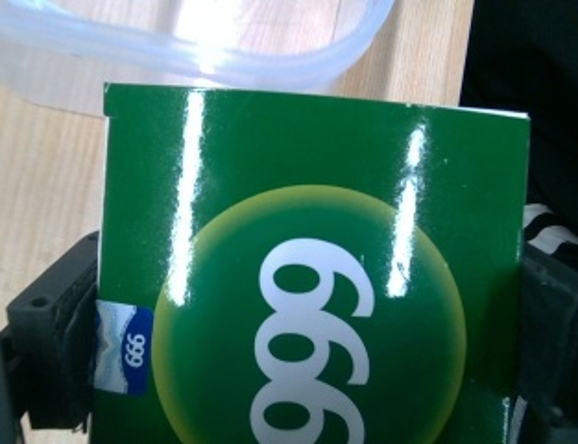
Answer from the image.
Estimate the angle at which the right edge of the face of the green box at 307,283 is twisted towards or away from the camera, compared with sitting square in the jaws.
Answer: 1° towards the camera
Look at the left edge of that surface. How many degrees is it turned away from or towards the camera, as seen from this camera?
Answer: 7° towards the camera
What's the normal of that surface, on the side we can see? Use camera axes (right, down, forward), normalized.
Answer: (0.08, 0.03, -1.00)
